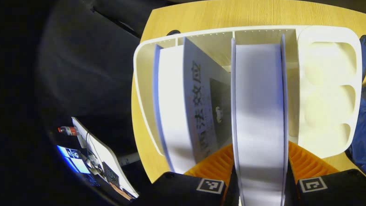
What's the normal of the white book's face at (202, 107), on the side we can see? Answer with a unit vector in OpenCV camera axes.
x=0.83, y=-0.04, z=-0.56
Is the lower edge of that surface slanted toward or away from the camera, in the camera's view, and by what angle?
5° toward the camera
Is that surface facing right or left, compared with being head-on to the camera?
Right
